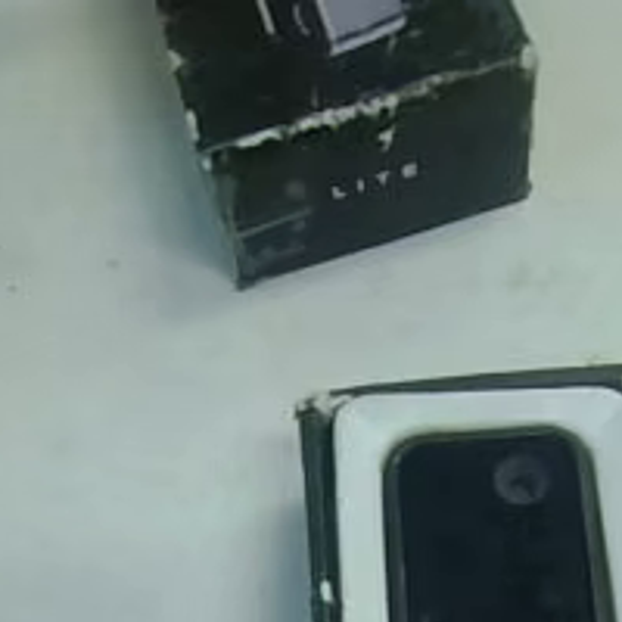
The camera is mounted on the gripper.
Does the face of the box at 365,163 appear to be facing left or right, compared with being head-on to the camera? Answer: Right.
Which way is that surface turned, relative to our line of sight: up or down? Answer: Down.
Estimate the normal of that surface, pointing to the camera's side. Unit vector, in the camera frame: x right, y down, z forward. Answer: [0.20, 0.65, -0.74]
